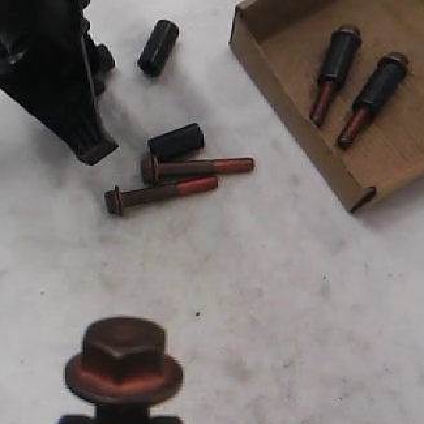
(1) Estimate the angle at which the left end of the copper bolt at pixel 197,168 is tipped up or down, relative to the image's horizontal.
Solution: 3° down
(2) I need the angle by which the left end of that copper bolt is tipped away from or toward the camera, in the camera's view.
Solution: 13° toward
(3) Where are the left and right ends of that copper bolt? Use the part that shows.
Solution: 141,171 and 253,165
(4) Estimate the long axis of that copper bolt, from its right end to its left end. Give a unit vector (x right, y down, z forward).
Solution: x=-0.97, y=0.05, z=-0.24
